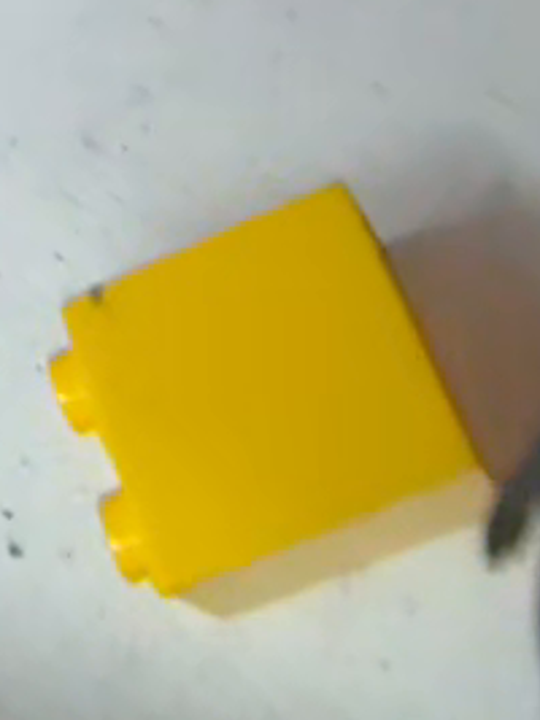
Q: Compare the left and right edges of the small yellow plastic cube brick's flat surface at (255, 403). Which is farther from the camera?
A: the left edge
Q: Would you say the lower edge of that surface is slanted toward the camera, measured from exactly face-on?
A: yes
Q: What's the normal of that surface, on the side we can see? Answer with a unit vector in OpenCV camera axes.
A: x=-0.17, y=-0.17, z=-0.97
